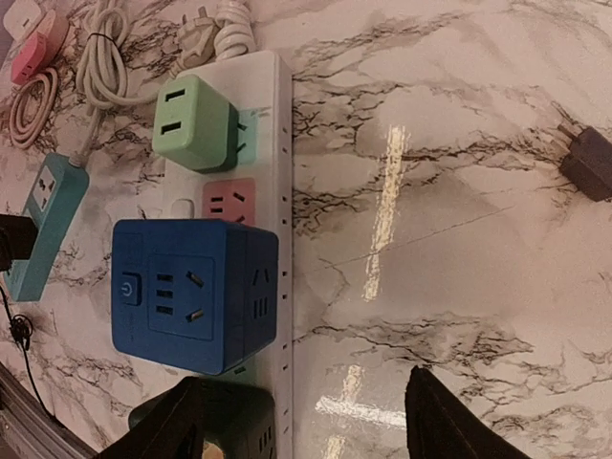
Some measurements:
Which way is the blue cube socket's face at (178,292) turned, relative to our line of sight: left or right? Left.
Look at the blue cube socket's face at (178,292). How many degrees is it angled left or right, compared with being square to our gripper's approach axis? 17 degrees left.
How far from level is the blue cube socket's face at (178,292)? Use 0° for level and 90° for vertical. 2 degrees.
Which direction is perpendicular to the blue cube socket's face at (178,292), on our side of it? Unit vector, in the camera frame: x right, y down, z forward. x=-0.22, y=-0.10, z=-0.97
